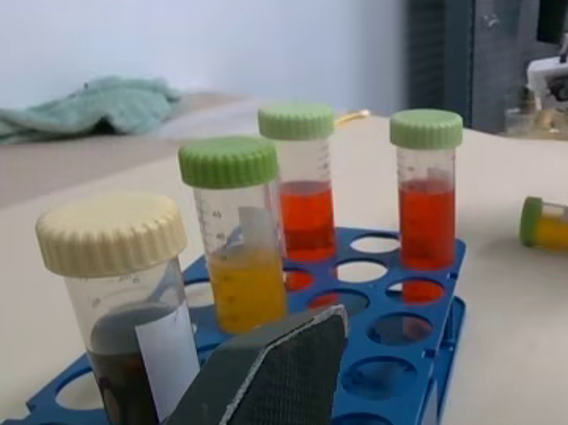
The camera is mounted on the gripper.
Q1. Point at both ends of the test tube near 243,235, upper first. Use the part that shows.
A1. 227,137 and 258,329

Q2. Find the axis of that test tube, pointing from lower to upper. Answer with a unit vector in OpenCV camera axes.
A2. x=-0.09, y=-0.90, z=-0.43

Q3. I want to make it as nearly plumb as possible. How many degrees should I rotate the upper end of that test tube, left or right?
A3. Turn it 2° right

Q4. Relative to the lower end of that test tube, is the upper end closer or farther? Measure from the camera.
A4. Closer

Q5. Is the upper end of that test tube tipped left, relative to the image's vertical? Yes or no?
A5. Yes

